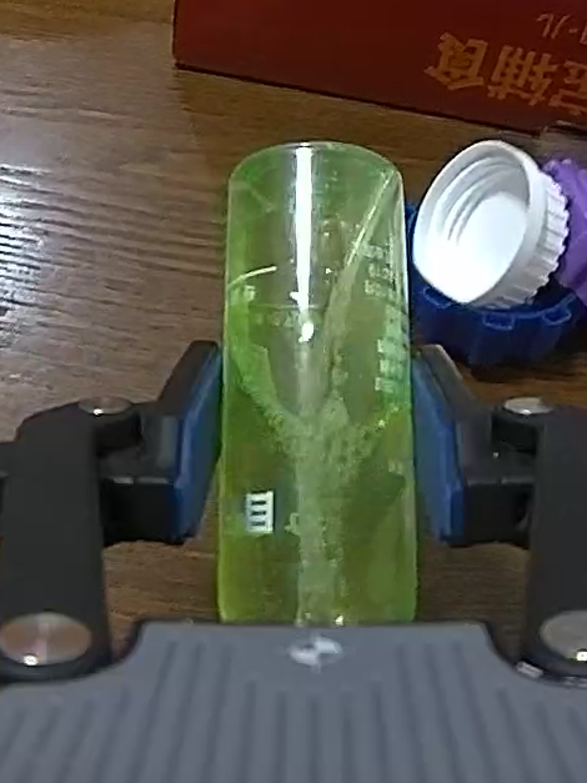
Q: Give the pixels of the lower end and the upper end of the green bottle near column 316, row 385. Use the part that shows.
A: column 327, row 627 and column 305, row 142
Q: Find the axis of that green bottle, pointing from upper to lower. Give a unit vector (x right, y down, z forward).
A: [0.03, 0.92, -0.39]
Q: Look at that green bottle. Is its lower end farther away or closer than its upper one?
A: closer
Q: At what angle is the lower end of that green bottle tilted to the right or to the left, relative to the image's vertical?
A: 3° to the right
